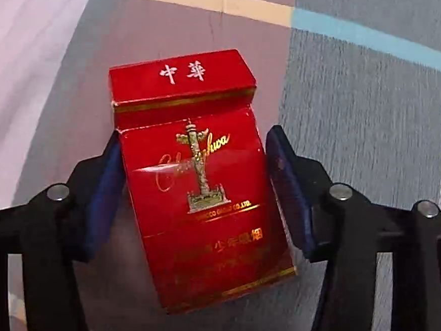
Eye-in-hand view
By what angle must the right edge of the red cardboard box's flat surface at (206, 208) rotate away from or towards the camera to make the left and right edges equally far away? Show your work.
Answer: Normal (right, down, forward): x=0.23, y=-0.09, z=-0.97
Result: Turn it towards the camera by 11 degrees.
